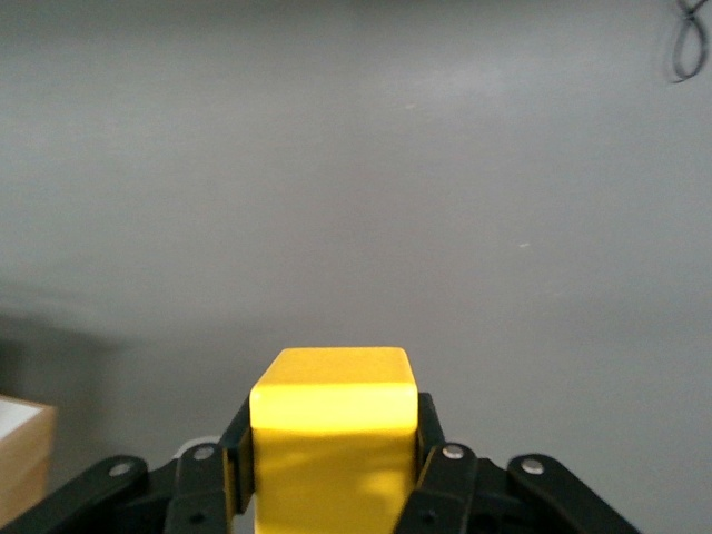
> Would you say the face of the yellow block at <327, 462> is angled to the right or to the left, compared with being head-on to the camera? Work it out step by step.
Normal (right, down, forward): x=-0.07, y=0.07, z=-0.99
Result: left
